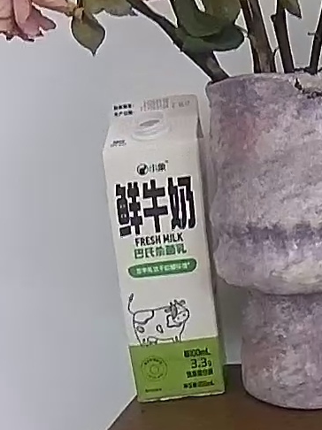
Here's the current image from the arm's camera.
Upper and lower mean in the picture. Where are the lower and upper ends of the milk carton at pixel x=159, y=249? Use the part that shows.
x=181, y=399 and x=145, y=99
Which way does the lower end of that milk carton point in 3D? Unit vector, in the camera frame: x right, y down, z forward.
[0.12, 0.99, 0.12]
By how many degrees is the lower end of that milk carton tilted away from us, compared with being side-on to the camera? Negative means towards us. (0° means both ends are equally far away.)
10
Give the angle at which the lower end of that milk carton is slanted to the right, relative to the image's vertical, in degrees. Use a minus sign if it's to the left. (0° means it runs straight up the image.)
7
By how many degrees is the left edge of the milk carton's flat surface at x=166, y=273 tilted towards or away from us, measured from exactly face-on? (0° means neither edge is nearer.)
7° away.
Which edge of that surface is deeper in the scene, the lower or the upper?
Lower.
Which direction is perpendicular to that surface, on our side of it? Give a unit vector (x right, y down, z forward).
[-0.13, 0.14, -0.98]
